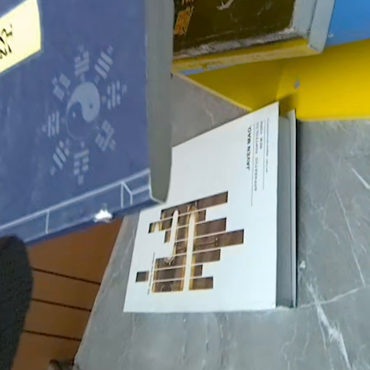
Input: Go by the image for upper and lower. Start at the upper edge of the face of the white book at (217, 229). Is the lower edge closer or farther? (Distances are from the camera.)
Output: closer
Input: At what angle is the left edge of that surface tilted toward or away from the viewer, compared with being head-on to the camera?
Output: 55° away
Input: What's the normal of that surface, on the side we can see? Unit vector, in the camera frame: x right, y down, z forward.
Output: [-0.84, -0.20, -0.50]
